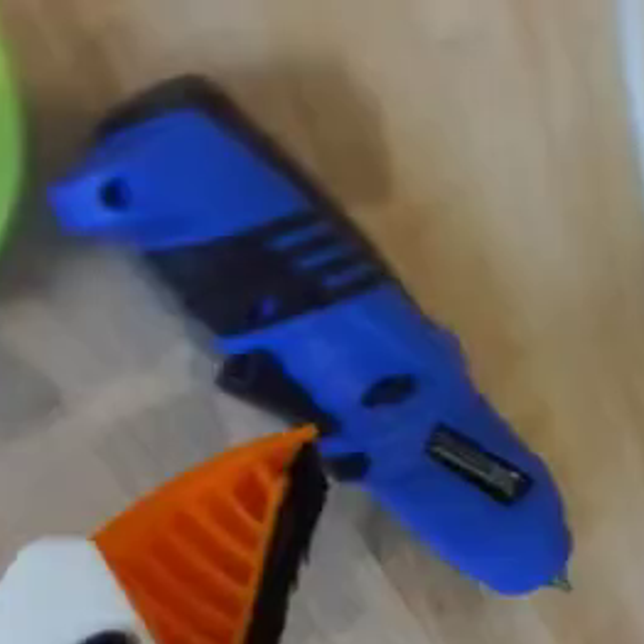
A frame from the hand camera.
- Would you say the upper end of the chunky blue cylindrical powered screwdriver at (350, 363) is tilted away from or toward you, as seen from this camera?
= toward
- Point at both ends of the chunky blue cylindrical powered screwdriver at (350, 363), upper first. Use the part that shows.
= (128, 101) and (548, 597)
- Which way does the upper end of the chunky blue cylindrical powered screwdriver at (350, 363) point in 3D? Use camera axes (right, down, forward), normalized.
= (-0.58, -0.71, -0.40)
